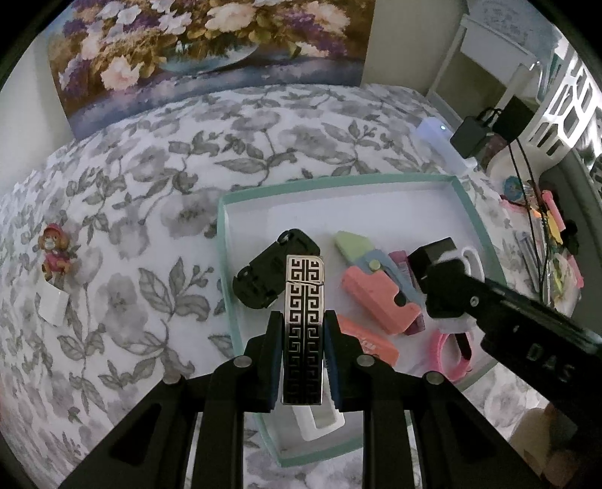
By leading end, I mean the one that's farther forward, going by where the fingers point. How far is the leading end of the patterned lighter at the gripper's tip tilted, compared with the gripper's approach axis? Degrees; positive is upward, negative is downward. 56
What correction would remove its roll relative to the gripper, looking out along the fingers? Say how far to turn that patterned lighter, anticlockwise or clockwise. turn it 1 degree anticlockwise
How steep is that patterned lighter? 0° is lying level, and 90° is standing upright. 3 degrees
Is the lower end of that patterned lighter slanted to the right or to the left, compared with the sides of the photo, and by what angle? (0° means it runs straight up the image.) 1 degree left
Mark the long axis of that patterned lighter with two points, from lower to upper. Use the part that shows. (302, 405) and (305, 255)
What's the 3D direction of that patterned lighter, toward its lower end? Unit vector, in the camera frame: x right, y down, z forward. x=-0.02, y=0.92, z=-0.38
